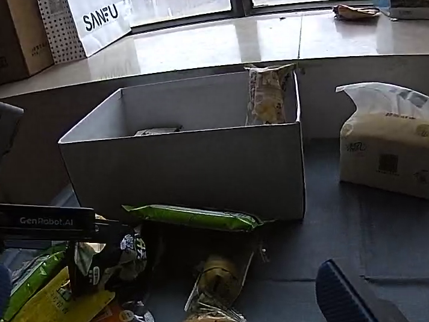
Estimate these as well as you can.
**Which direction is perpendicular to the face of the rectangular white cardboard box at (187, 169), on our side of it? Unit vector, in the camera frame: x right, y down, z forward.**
[-0.17, 0.48, -0.86]

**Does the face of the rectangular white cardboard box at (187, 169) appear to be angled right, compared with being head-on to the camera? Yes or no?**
no

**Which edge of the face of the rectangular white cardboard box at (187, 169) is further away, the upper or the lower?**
the lower edge

